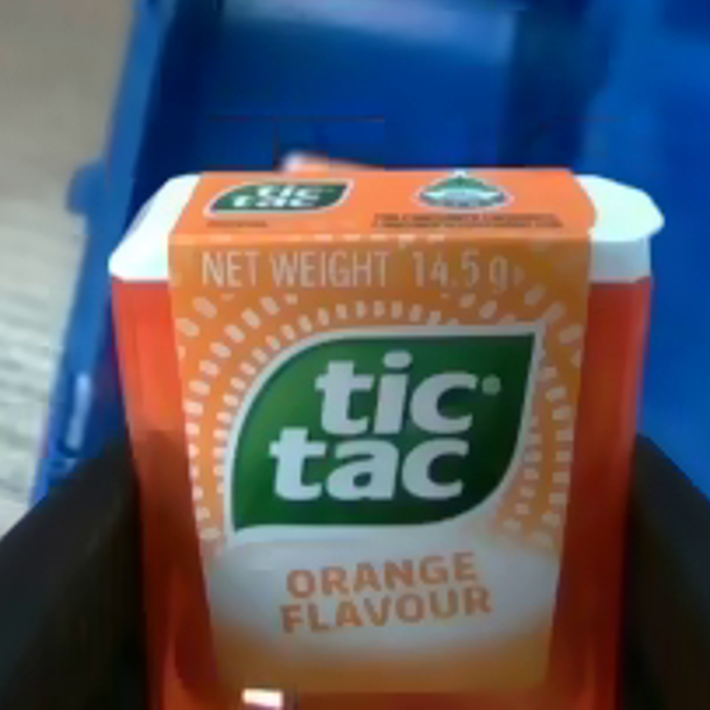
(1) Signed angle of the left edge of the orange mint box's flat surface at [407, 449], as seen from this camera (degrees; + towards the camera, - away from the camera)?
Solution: -2
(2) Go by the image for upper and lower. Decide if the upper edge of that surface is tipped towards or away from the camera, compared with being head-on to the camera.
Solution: Towards the camera.
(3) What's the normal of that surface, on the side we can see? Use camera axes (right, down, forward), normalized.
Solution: (-0.06, 0.48, -0.88)
